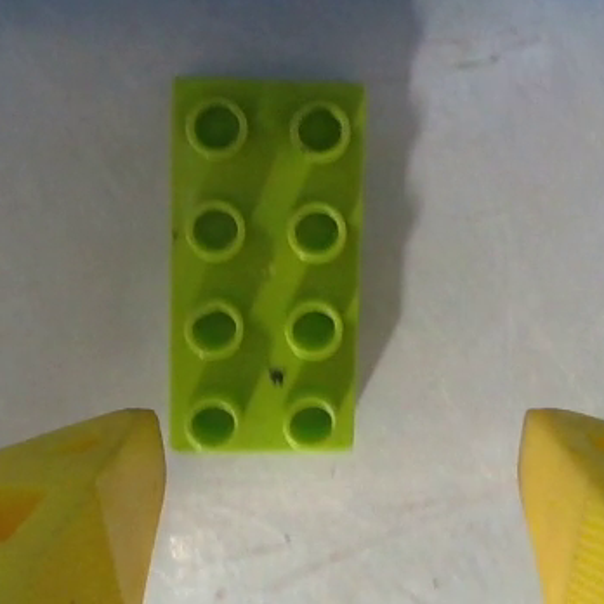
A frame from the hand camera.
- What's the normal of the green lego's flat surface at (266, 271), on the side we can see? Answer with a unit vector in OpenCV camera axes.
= [0.03, 0.28, -0.96]
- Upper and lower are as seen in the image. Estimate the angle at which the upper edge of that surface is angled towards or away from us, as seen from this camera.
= 13° towards
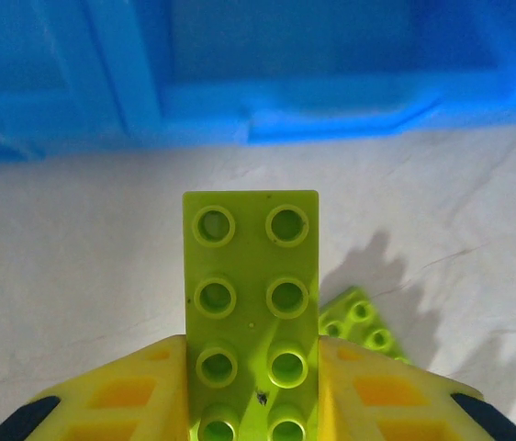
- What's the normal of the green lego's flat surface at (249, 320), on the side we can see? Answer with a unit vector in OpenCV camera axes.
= [-0.02, 0.01, -1.00]
